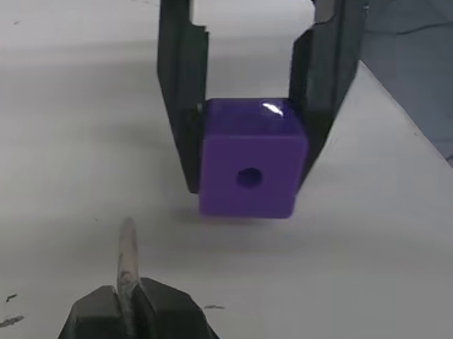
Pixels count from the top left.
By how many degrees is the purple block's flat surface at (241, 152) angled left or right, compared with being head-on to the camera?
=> 6 deg right
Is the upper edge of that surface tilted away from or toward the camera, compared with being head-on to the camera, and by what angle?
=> 26 deg toward
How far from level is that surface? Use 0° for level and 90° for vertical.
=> 82 deg
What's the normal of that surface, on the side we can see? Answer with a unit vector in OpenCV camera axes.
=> x=0.07, y=0.46, z=-0.88
